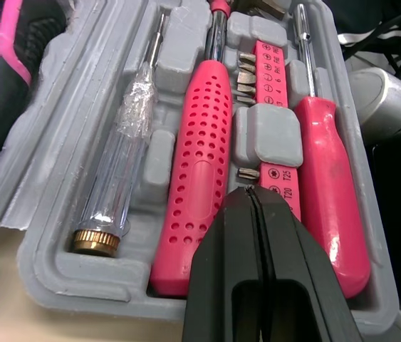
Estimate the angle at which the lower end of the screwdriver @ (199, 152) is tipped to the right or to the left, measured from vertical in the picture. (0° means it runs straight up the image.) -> 9° left
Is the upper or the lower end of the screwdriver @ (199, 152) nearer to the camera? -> Lower
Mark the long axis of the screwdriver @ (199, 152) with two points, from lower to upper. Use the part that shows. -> (175, 296) and (224, 0)
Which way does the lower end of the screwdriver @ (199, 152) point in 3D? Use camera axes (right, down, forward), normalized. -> x=-0.13, y=0.85, z=-0.51
